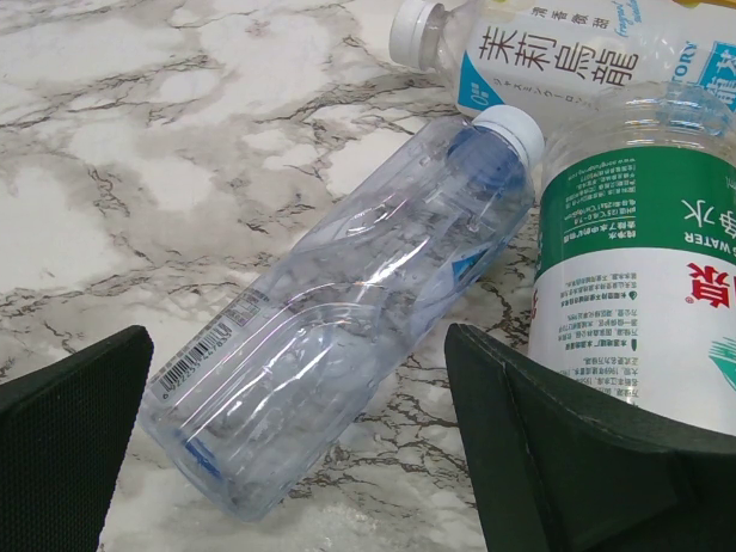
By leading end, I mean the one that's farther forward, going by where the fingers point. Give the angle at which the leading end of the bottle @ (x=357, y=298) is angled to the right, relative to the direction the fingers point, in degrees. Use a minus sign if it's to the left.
44

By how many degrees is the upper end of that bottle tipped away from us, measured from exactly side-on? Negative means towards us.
24

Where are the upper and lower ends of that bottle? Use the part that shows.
(x=531, y=119) and (x=185, y=475)

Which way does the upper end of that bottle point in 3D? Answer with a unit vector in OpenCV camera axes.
[0.65, -0.66, 0.37]

